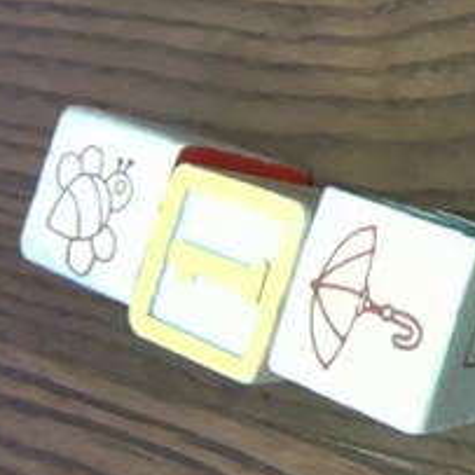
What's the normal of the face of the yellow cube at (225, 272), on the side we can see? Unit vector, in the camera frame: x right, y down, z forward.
[-0.73, -0.10, -0.68]

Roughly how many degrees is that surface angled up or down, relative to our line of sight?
up by 6°

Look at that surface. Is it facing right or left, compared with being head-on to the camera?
left

